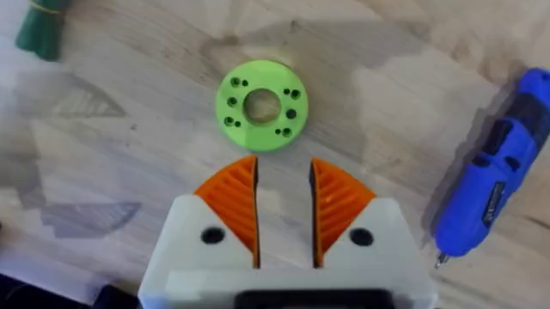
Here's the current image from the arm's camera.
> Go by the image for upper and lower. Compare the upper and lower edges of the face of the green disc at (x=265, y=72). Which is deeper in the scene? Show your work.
Normal (right, down, forward): [-0.01, 0.39, -0.92]
Result: lower
